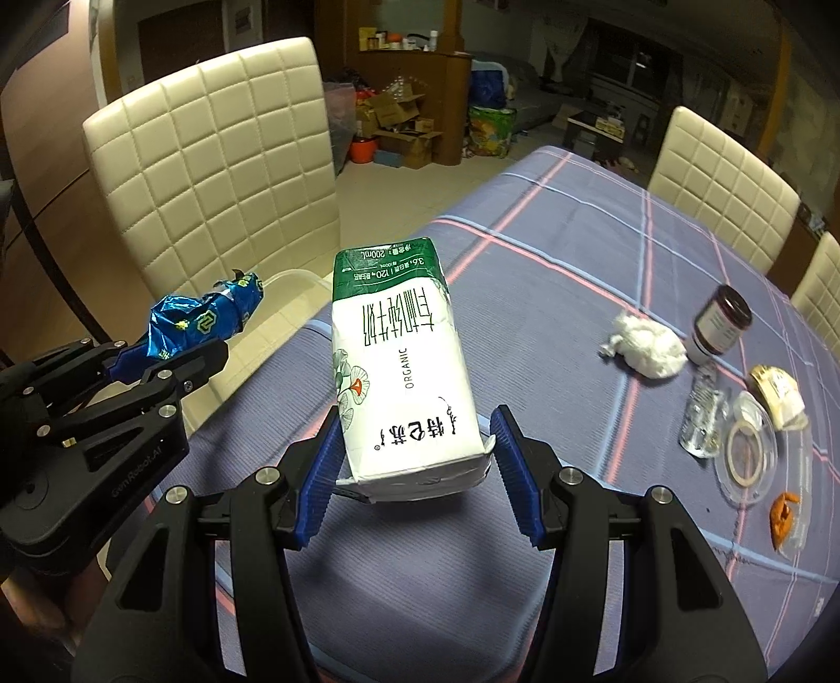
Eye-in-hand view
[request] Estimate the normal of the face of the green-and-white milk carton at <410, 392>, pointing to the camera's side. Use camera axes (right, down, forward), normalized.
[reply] [-0.08, -0.51, -0.85]
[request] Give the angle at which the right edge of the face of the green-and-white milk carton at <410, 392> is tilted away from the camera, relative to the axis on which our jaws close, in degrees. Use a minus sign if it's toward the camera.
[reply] -5
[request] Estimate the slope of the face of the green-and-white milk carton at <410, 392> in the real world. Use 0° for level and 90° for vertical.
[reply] 10°
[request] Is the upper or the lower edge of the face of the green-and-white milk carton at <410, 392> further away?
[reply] upper
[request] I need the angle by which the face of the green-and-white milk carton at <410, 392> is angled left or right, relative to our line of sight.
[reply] 7° left
